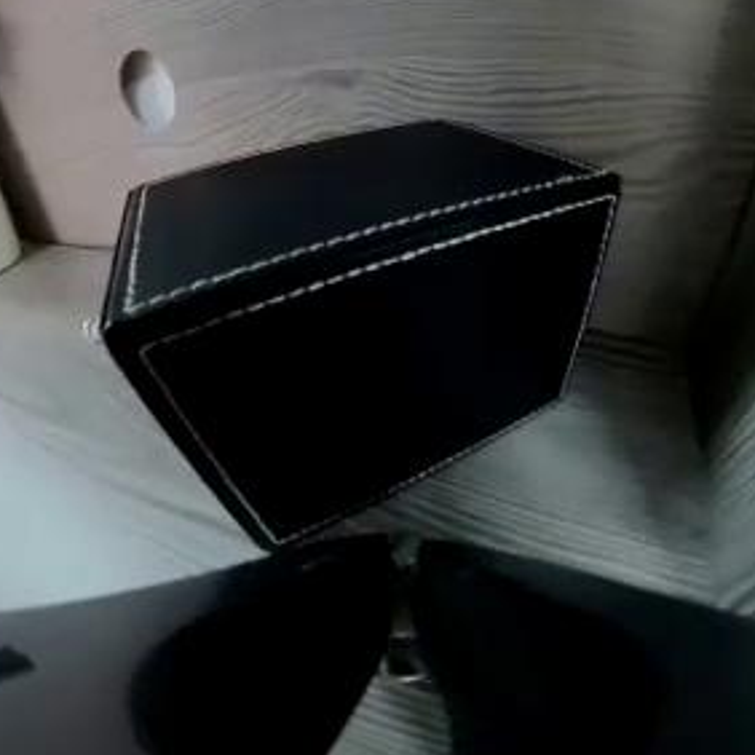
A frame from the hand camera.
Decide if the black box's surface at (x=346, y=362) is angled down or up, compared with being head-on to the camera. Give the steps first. Normal (right, down, forward): [0.44, 0.58, -0.69]
Result: Down.
